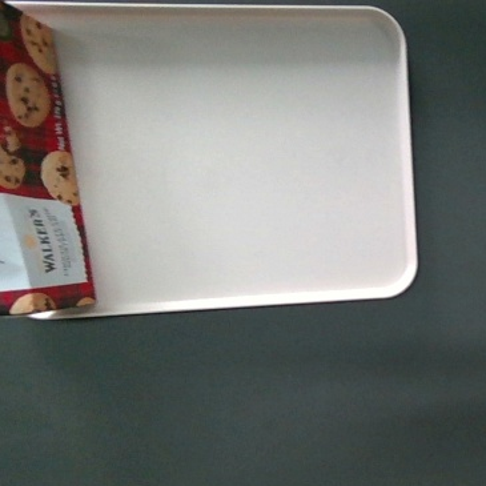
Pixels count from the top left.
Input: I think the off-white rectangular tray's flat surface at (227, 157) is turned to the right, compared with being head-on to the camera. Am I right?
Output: No.
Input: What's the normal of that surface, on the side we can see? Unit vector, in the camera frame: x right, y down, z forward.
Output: [-0.21, 0.00, -0.98]
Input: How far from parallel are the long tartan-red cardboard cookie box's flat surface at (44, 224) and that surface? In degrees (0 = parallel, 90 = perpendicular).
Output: 85°.
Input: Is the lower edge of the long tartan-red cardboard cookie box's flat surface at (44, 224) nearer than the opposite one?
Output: Yes.
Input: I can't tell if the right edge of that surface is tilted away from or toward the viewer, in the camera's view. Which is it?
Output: Away from the viewer.
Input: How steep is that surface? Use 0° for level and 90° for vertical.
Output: 85°.
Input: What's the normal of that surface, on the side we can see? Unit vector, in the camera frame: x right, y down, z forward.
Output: [0.95, -0.12, -0.29]
